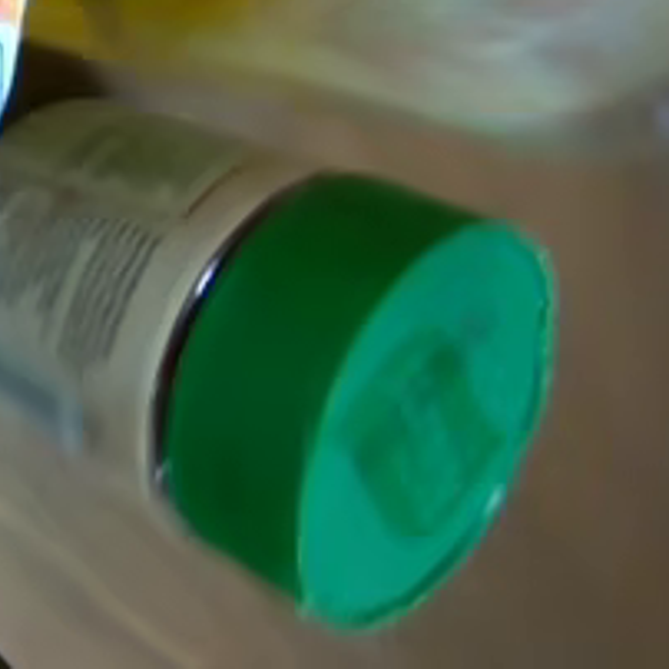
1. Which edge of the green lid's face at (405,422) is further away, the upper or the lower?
the lower edge
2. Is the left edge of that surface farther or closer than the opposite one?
closer
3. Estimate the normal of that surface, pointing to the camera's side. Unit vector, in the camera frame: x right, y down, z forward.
(0.81, 0.34, -0.48)
